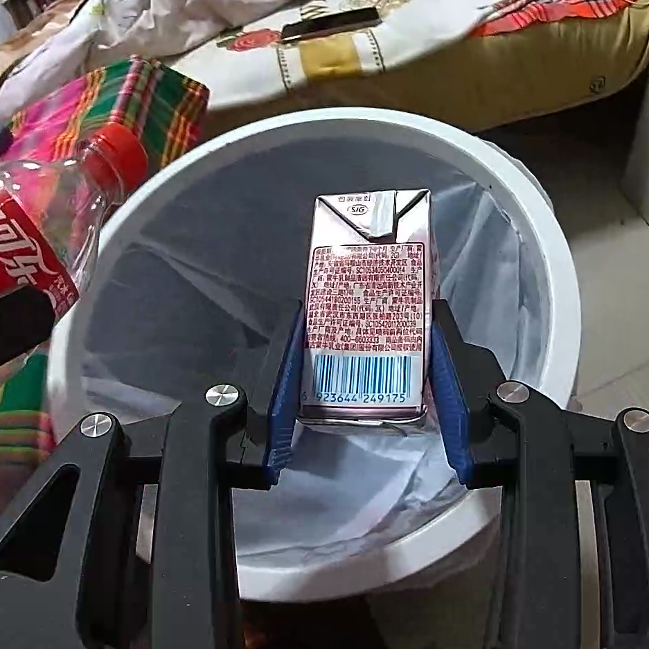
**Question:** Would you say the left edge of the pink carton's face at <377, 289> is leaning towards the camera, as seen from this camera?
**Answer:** No

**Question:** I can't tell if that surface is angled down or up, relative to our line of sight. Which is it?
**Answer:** Up

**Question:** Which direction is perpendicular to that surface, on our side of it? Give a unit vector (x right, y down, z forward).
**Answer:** (-0.26, -0.32, -0.91)

